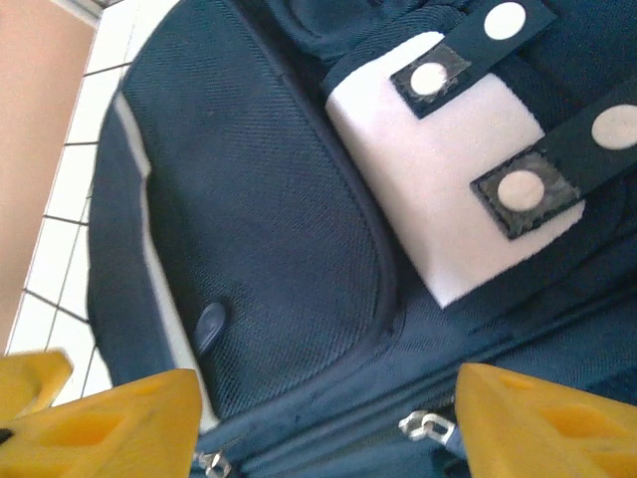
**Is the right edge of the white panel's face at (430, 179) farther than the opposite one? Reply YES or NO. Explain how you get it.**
Normal (right, down, forward): (-0.48, -0.21, -0.85)
Result: NO

